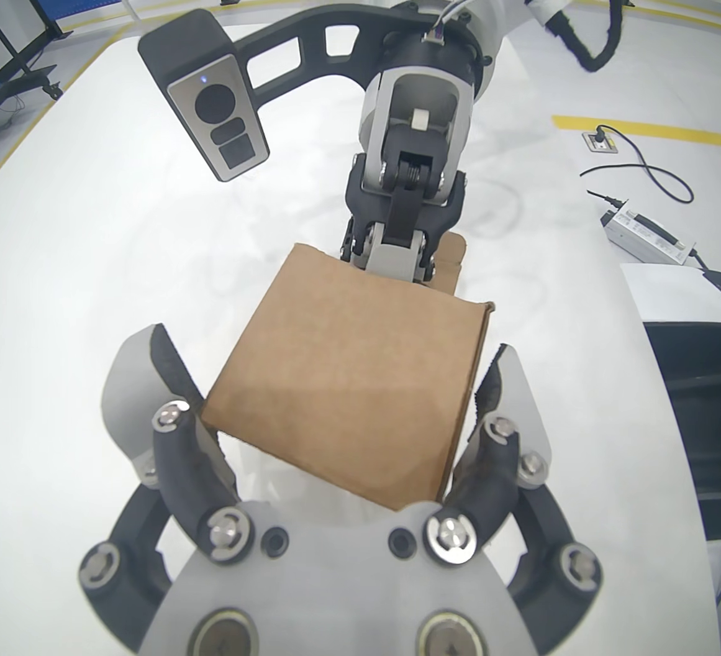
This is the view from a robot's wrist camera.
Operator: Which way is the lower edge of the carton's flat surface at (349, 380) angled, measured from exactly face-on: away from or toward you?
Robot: toward
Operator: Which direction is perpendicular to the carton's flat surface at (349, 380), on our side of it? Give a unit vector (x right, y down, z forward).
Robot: (0.03, -0.48, -0.88)
